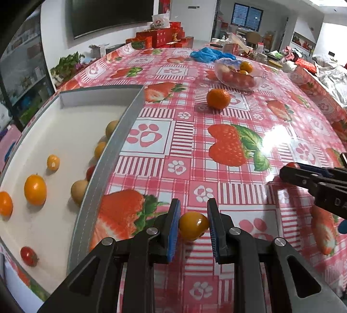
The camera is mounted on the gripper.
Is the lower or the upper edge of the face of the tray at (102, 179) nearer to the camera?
the upper edge
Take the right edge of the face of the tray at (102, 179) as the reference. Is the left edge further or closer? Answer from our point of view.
closer
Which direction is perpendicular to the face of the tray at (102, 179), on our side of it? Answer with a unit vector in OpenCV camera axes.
(0.99, 0.17, -0.03)
